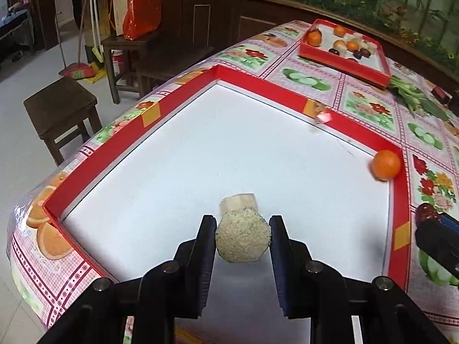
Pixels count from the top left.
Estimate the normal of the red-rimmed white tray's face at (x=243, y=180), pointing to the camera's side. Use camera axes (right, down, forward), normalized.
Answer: (0.11, -0.62, -0.77)
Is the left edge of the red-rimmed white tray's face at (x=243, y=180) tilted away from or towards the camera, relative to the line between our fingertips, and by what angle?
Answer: Towards by 8 degrees.
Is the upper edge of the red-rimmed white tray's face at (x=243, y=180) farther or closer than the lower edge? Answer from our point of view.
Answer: Farther.
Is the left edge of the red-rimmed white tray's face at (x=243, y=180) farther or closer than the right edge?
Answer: Closer.
